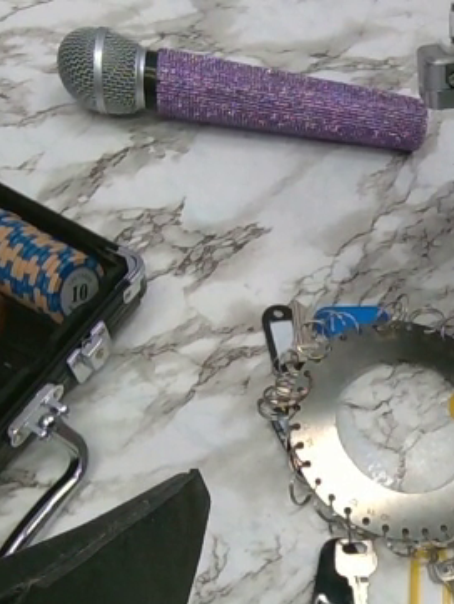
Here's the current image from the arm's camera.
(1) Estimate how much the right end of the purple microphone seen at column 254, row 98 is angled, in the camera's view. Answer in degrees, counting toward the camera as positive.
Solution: -4
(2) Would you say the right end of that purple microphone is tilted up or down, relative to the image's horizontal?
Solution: Down
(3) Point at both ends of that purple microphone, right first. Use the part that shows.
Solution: column 426, row 127 and column 57, row 65
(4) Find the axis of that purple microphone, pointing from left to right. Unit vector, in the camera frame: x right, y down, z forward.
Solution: [1.00, 0.05, 0.05]
